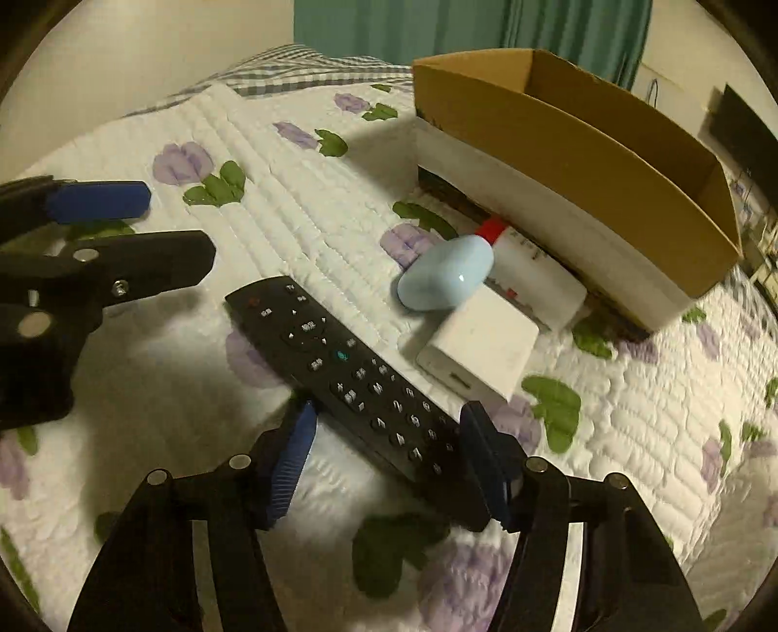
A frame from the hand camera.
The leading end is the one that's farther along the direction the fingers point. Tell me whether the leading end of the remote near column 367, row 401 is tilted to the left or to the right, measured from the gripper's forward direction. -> to the left
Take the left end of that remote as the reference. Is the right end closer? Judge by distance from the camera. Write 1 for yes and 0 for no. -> 1
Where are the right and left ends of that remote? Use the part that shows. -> column 497, row 512 and column 246, row 276
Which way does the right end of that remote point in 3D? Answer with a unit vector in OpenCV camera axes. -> [0.73, 0.63, -0.27]
